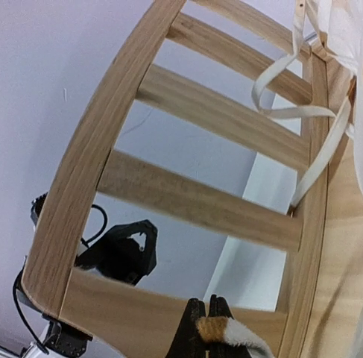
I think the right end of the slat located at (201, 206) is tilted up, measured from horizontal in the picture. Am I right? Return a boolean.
false

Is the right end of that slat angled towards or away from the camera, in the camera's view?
away

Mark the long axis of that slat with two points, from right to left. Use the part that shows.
(300, 239) and (103, 169)

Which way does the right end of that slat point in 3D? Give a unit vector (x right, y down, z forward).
x=0.91, y=0.35, z=0.22

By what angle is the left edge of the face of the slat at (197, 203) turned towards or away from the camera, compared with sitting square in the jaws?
towards by 23 degrees

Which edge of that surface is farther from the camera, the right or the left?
right

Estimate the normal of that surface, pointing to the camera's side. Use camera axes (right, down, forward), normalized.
x=0.29, y=-0.18, z=-0.94

